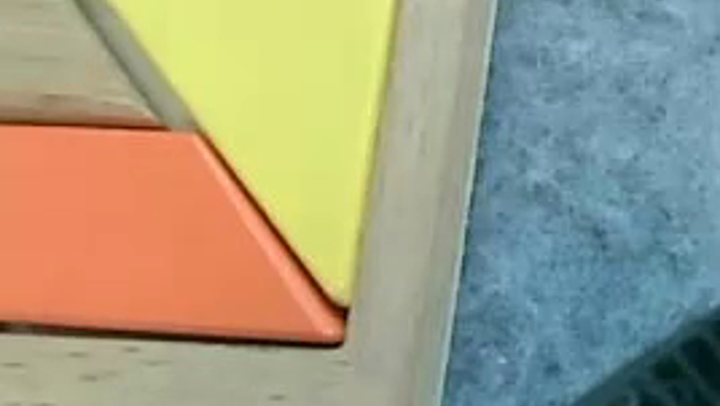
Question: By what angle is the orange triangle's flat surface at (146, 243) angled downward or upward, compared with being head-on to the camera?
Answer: 12° up

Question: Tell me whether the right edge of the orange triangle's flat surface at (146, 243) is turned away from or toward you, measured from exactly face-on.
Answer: Toward

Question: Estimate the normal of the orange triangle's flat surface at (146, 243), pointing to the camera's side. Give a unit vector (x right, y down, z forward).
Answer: x=-0.47, y=-0.20, z=-0.86

